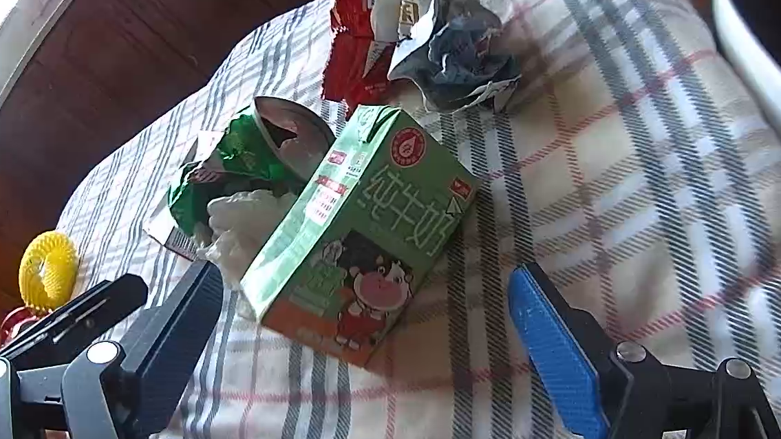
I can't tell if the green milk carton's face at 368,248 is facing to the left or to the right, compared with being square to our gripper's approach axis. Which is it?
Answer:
right
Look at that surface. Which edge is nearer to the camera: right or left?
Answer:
left
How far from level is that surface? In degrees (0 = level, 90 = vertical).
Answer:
75°
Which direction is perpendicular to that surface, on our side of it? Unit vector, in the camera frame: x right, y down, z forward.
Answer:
[0.46, 0.25, -0.85]
